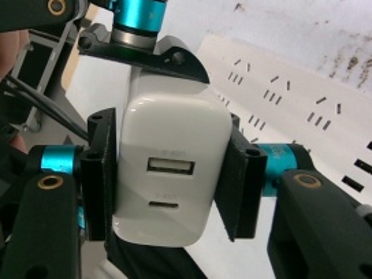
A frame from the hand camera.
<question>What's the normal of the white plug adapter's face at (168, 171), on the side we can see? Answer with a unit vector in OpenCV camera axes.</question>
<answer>[0.19, 0.42, -0.89]</answer>
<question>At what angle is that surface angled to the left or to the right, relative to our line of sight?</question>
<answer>9° to the right.</answer>
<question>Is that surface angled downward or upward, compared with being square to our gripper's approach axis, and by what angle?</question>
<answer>2° downward.</answer>
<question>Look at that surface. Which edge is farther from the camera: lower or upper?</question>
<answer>The lower edge.</answer>
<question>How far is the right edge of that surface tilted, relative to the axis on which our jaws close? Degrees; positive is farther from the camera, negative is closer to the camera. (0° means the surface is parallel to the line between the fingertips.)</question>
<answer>1</answer>
